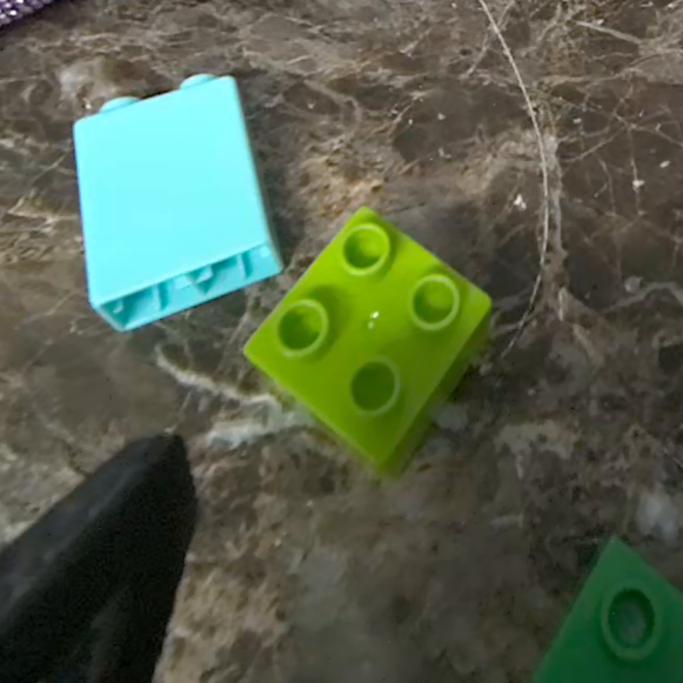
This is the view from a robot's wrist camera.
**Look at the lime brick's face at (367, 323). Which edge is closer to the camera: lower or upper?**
The lower edge

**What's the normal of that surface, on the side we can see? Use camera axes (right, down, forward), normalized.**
x=-0.12, y=-0.27, z=-0.95

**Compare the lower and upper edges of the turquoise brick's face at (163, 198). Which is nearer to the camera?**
The lower edge

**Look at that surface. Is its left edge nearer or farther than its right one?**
Farther

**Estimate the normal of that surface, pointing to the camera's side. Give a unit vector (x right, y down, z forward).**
x=-0.15, y=-0.26, z=-0.95

